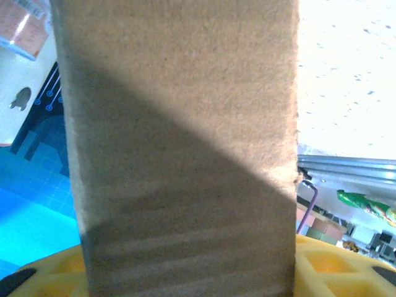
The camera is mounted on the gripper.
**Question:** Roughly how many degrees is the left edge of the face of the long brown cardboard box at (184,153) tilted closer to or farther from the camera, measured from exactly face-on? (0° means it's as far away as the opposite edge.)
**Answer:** 5 degrees closer to the camera

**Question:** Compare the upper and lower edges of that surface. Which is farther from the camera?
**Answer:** the lower edge

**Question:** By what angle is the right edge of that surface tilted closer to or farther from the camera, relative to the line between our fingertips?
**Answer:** 9 degrees farther from the camera

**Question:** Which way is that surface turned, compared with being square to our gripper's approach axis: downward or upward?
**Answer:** upward

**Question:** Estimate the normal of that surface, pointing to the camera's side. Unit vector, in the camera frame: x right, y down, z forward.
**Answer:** [0.15, 0.16, -0.98]

